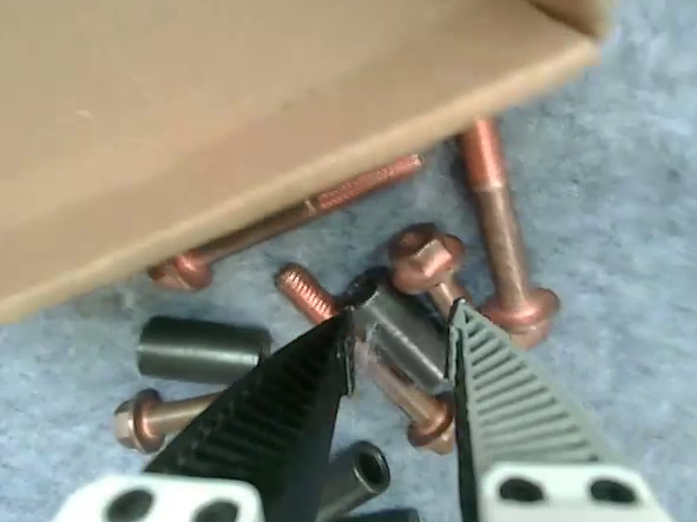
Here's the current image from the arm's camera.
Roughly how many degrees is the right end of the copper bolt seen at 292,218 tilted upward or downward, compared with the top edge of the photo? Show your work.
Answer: Ends: right 421,157; left 153,283
Result: Up by 25°.
